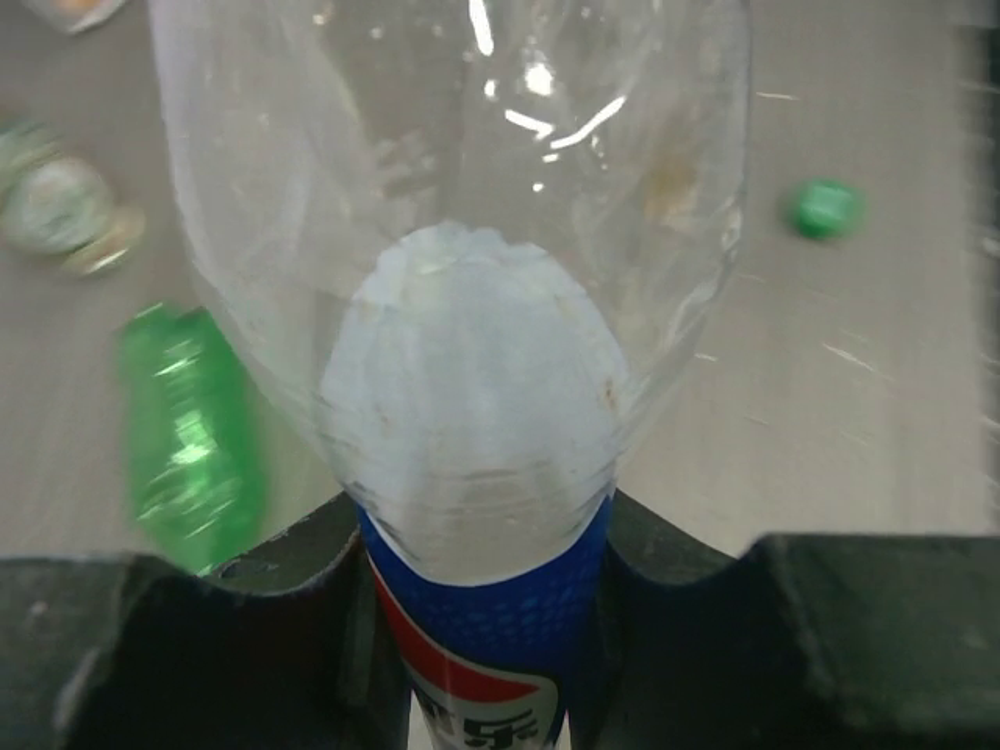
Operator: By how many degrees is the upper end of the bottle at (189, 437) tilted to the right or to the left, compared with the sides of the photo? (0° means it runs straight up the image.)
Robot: Left by 11°.
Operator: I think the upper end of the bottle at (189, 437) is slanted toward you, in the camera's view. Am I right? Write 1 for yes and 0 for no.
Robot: 0
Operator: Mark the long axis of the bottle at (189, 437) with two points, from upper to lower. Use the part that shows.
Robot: (164, 304) and (214, 570)
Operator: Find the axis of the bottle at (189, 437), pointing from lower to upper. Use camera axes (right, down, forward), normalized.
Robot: (-0.30, -0.92, 0.24)
